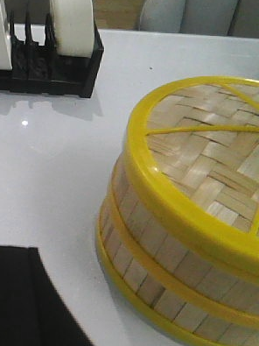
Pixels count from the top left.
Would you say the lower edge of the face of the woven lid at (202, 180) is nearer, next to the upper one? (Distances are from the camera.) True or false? True.
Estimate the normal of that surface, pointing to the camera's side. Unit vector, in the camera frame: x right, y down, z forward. x=0.03, y=-0.61, z=-0.79
